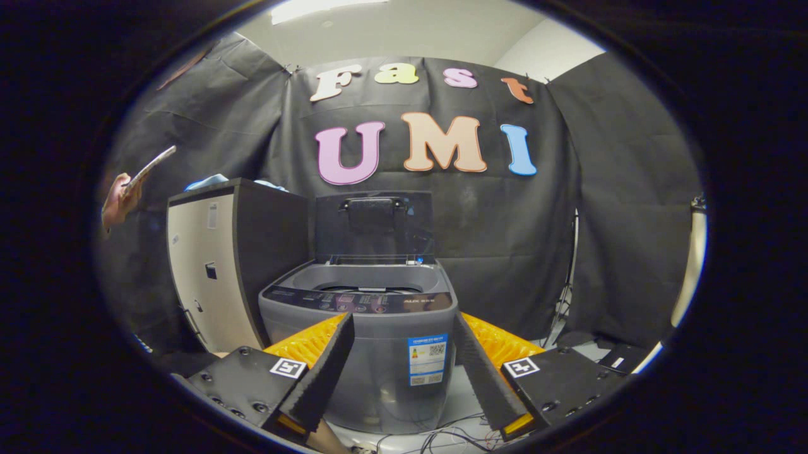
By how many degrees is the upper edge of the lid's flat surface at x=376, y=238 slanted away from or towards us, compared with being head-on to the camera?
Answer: Towards us by 5°
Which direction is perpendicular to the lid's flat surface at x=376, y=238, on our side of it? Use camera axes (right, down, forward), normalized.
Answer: (-0.04, 0.02, -1.00)
